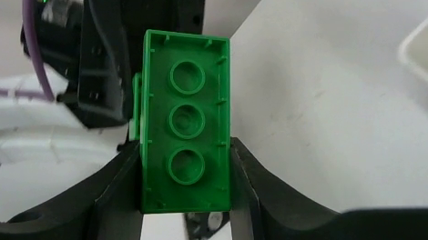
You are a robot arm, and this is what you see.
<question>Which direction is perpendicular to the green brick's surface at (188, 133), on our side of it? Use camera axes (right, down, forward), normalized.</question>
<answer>x=0.23, y=-0.15, z=-0.96</answer>
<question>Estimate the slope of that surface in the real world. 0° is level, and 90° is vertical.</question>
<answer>69 degrees.</answer>
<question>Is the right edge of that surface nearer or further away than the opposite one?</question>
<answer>Further away.</answer>
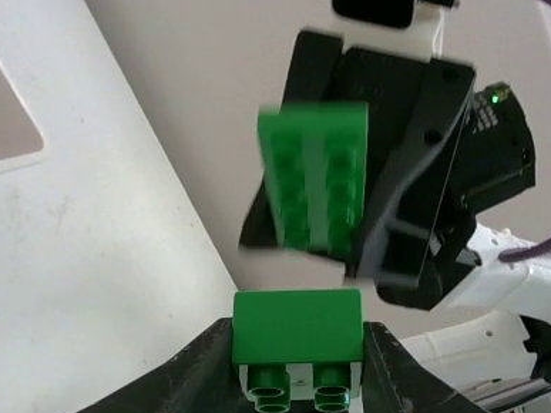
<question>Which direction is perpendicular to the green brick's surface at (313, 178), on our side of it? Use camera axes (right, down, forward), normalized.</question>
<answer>x=-0.10, y=0.77, z=-0.63</answer>
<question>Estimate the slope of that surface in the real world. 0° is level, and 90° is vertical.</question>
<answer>75 degrees.</answer>
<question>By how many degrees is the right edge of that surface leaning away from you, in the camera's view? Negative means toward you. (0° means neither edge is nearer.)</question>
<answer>-5</answer>
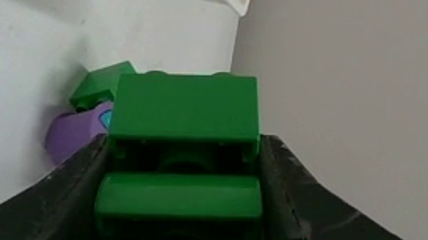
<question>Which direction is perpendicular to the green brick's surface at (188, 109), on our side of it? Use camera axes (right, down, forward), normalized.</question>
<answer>x=-0.03, y=-0.66, z=-0.75</answer>
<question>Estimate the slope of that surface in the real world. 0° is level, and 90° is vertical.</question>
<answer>89 degrees.</answer>
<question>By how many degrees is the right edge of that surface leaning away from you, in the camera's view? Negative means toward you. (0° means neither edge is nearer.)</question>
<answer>-5</answer>
